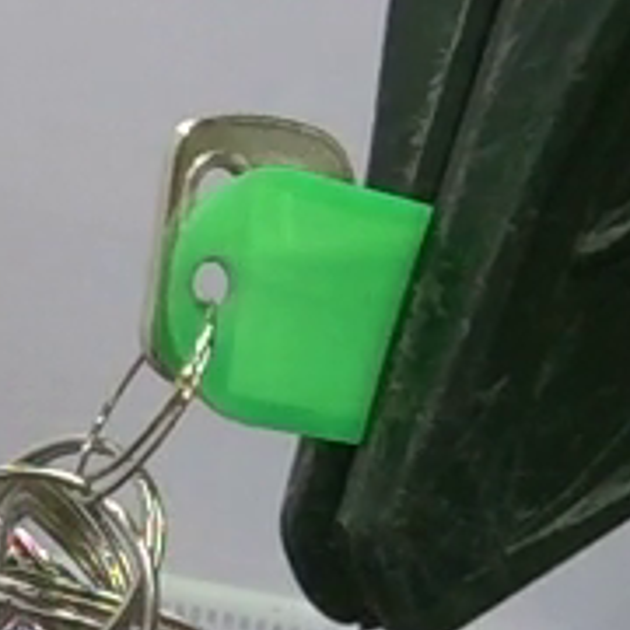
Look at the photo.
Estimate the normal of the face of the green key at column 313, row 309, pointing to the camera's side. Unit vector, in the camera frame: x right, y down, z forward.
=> (0.61, 0.04, -0.79)
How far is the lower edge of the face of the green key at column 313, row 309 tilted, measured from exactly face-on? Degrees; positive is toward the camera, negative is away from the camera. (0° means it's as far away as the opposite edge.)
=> -3
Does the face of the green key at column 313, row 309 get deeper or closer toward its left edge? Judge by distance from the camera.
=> closer
